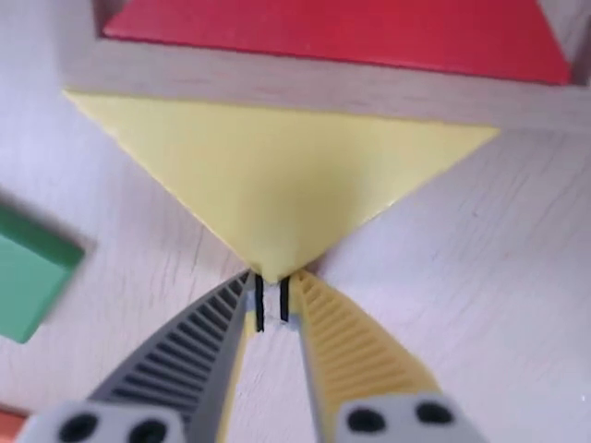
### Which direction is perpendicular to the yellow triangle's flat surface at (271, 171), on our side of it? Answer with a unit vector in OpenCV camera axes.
x=0.01, y=0.48, z=-0.88

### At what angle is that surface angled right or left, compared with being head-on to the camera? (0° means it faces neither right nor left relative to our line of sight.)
3 degrees left

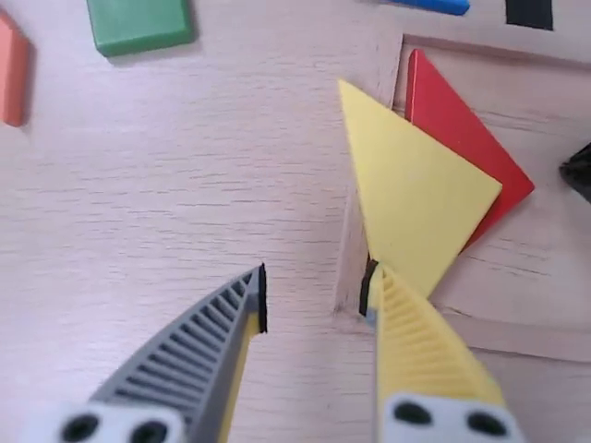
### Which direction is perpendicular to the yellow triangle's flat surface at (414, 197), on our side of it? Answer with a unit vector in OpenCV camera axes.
x=0.03, y=0.01, z=-1.00

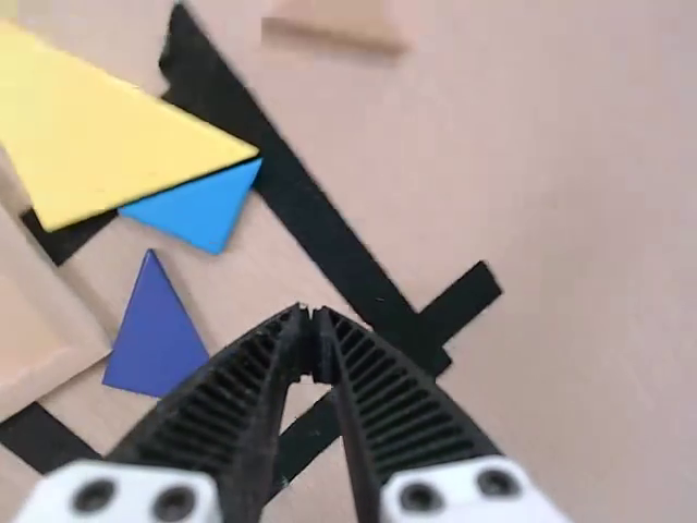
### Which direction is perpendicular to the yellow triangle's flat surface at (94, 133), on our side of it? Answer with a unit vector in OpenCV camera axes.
x=0.22, y=0.20, z=-0.95

